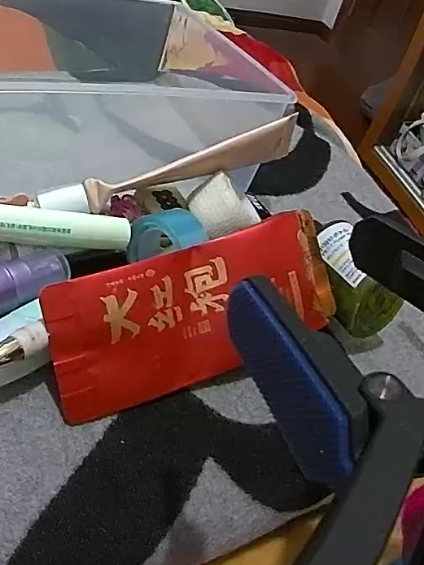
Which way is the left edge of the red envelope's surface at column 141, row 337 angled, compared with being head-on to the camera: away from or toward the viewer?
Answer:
Toward the viewer
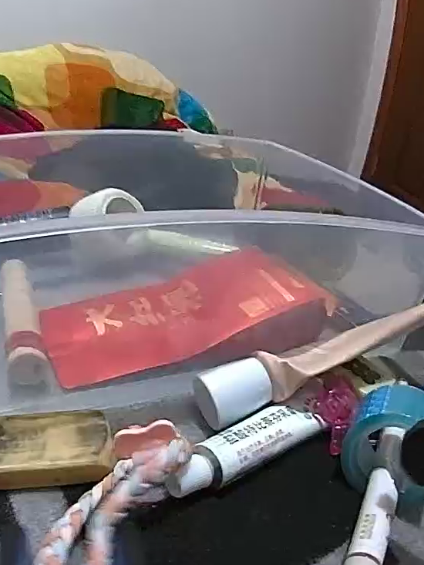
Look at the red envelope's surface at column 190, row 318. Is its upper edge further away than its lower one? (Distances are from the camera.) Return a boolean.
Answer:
False
